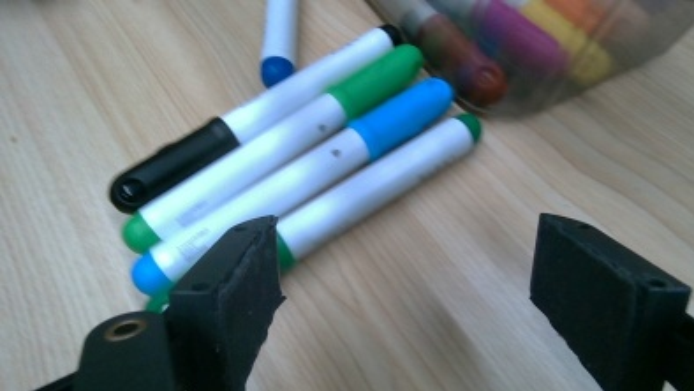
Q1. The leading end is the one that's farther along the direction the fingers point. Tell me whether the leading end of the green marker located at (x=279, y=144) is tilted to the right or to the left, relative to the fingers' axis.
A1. Right

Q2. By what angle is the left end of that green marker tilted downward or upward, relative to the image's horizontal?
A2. Down by 33 degrees

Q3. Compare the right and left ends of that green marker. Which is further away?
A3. Right

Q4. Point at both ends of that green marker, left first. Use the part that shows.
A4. (x=126, y=243) and (x=421, y=54)

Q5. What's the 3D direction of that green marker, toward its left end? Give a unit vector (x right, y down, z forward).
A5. (-0.77, 0.57, -0.28)

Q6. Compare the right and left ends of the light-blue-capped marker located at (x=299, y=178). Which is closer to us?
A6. Left

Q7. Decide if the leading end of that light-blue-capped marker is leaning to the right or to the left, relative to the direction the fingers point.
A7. Right

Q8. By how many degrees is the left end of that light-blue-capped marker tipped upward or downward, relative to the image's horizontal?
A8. Down by 31 degrees

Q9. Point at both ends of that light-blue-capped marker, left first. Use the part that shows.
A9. (x=131, y=279) and (x=450, y=88)

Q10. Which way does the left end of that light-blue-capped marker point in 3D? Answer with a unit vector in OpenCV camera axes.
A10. (-0.81, 0.52, -0.26)

